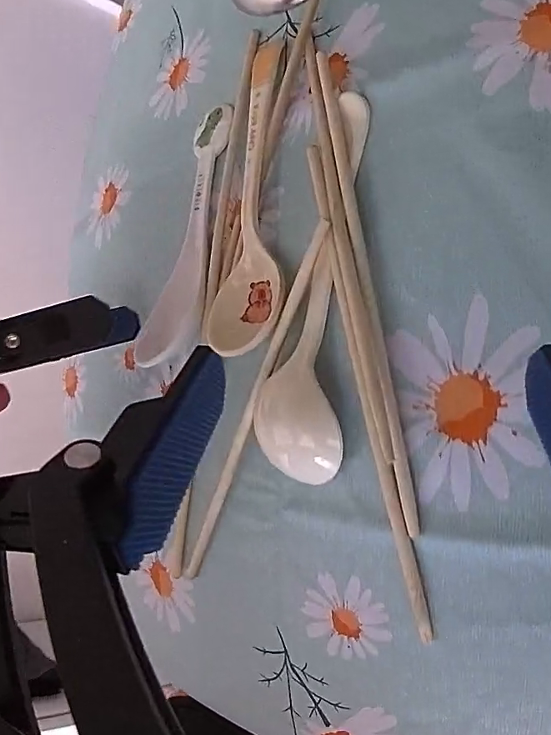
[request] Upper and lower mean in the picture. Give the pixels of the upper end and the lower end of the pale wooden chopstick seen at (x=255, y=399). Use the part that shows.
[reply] (x=326, y=219) and (x=189, y=578)
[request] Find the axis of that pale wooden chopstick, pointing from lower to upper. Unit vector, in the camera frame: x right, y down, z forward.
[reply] [0.34, -0.85, -0.41]
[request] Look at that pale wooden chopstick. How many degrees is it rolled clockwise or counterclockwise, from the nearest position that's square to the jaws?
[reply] Clockwise by 23°.
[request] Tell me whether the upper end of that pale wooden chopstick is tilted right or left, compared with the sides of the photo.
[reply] Right.
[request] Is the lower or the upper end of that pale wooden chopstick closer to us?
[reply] The upper end.
